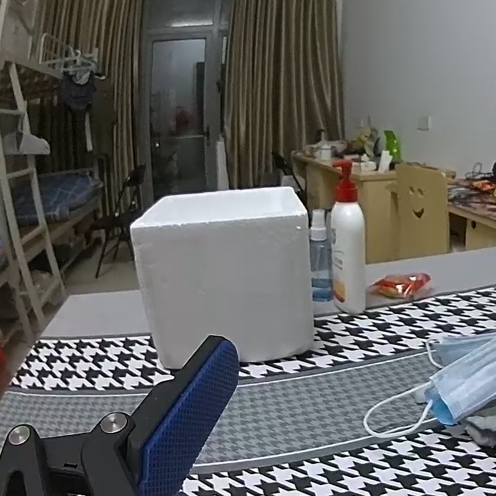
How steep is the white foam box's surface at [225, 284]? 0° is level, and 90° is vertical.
88 degrees
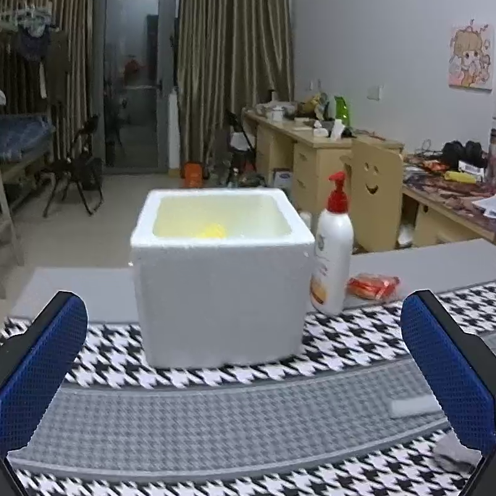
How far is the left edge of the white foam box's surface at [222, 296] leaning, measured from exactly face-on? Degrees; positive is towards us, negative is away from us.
5
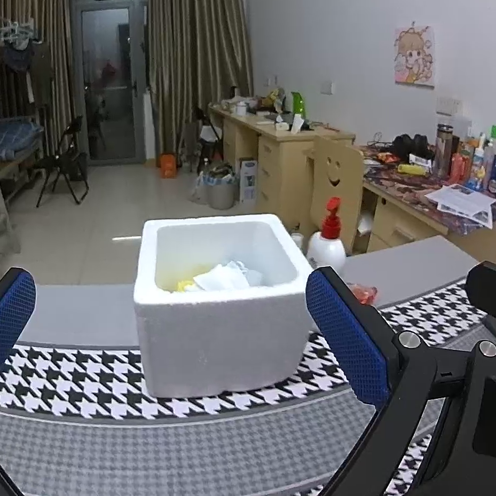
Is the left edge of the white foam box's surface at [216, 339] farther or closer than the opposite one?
closer
